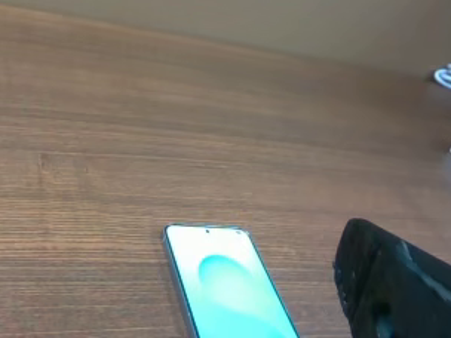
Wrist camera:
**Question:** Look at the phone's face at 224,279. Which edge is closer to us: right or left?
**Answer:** left

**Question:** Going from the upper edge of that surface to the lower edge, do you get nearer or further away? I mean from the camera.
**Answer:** nearer

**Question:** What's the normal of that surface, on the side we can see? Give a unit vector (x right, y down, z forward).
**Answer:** [0.37, -0.73, -0.57]

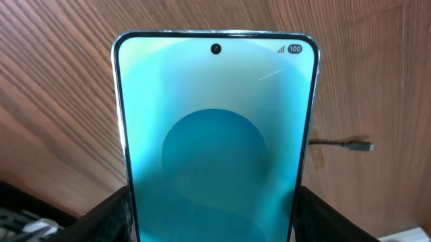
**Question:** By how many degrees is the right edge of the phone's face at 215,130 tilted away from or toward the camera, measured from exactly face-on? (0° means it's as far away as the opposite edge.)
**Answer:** toward by 2°

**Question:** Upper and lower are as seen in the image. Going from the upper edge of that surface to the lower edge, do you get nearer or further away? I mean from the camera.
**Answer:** further away

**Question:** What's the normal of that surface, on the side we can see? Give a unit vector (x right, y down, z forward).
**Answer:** [-0.03, 0.29, -0.96]

